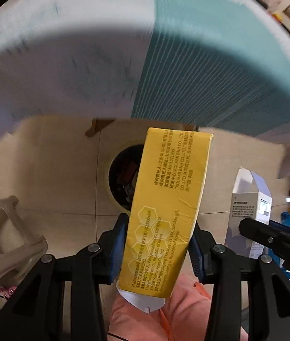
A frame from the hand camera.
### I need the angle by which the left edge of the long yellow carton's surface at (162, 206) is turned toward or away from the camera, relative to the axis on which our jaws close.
Away from the camera by 12 degrees.

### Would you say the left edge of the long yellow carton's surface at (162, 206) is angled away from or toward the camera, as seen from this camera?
Away from the camera.

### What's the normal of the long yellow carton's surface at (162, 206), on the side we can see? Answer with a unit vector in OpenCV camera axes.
x=-0.25, y=-0.14, z=-0.96

